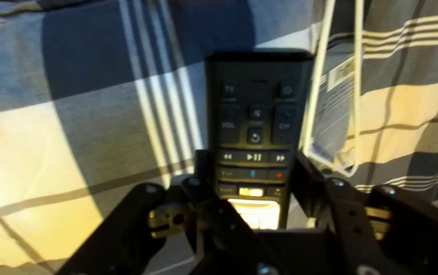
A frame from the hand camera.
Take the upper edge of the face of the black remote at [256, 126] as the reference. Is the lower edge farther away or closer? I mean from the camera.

farther away

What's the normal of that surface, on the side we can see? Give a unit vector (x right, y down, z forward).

x=-0.03, y=0.38, z=-0.92

